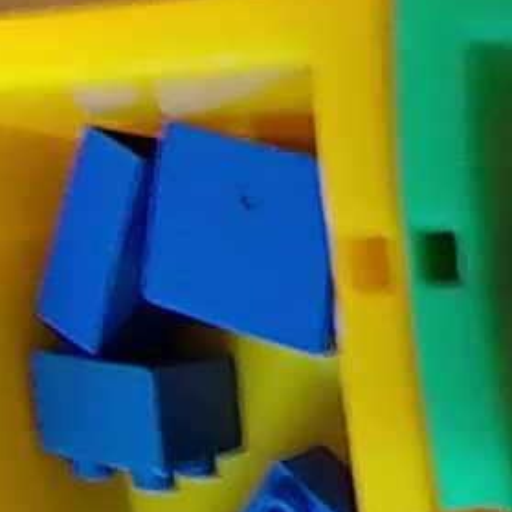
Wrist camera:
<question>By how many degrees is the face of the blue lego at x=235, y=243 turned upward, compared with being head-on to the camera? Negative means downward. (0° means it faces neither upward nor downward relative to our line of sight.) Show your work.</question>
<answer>Normal (right, down, forward): [-0.50, 0.04, -0.87]
Result: -2</answer>
